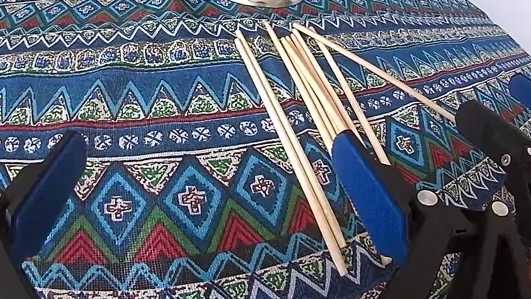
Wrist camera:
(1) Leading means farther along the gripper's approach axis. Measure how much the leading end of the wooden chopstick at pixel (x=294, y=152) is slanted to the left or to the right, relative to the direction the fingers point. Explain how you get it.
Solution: Ends: upper (x=235, y=31); lower (x=348, y=273)
Axis, lower to upper (right, down, forward): (-0.33, -0.80, 0.50)
Fingers: (-0.18, -0.56, 0.81)
Result: Left by 12°.
